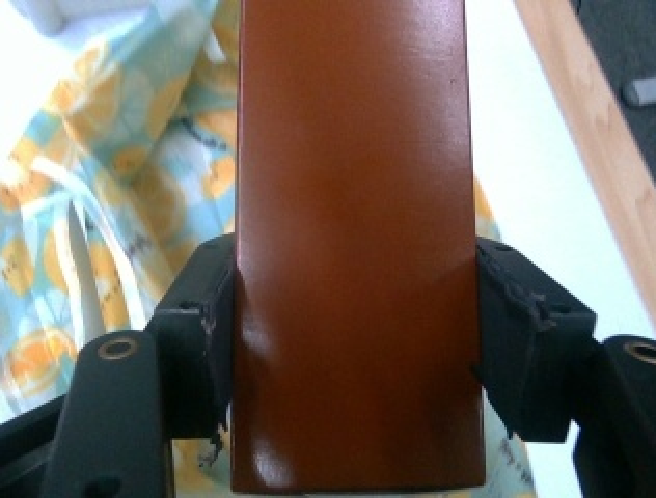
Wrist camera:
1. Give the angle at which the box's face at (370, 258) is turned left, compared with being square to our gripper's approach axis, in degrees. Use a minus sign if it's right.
-1
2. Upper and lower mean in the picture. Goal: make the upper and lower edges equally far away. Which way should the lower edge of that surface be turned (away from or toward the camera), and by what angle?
Turn it away from the camera by 7°
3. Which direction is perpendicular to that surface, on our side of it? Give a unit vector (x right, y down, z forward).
(0.06, -0.13, -0.99)
